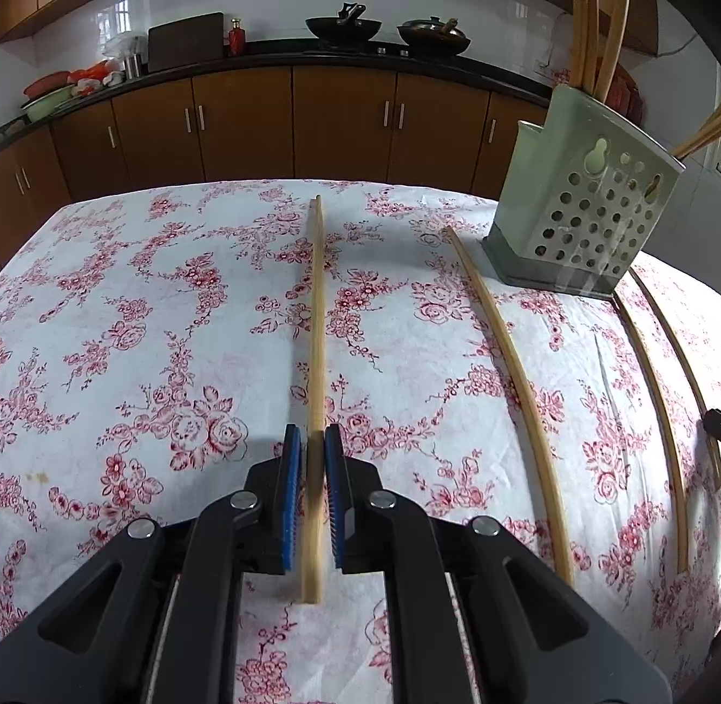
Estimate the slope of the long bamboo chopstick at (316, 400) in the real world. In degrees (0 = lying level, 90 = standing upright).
1 degree
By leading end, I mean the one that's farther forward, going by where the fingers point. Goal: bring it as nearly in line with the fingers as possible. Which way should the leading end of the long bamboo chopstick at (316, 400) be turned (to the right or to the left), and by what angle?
Turn it 2 degrees left
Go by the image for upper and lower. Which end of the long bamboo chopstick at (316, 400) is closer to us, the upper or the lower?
Lower
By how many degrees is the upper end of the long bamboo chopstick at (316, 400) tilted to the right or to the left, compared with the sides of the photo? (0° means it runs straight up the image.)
1 degree right
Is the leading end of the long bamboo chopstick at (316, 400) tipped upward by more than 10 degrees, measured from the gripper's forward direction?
Yes
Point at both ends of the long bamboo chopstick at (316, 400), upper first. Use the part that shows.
(319, 195) and (311, 603)
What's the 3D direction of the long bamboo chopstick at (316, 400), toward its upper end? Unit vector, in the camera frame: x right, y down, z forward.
[-0.07, -0.77, 0.64]
